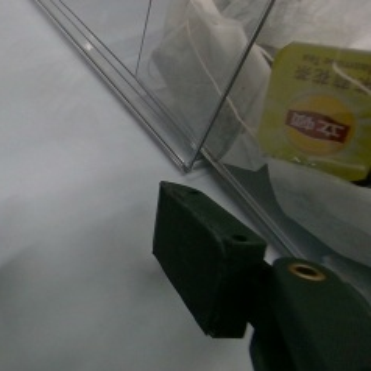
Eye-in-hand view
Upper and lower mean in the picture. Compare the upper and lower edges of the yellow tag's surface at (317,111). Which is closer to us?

upper

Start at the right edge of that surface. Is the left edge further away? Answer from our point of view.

yep

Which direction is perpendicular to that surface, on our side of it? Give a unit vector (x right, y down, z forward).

x=-0.71, y=0.32, z=-0.63

